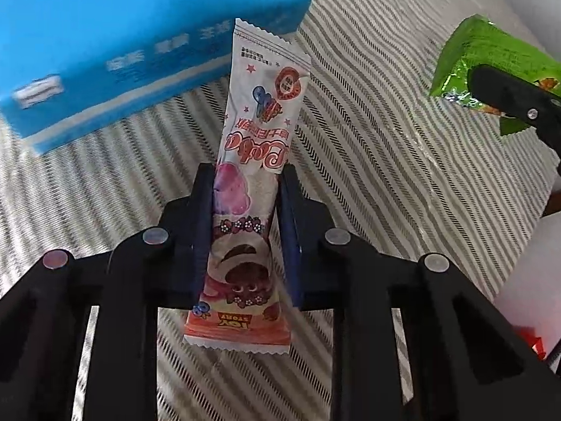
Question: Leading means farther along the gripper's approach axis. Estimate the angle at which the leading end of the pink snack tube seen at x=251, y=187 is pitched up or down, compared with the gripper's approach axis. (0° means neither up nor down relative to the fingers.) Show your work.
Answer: Ends: upper x=273, y=22; lower x=227, y=349
Axis, lower to upper (right, down, forward): x=0.12, y=-0.99, z=0.02
Fingers: x=-0.10, y=-0.59, z=0.80
Result: 54° up.

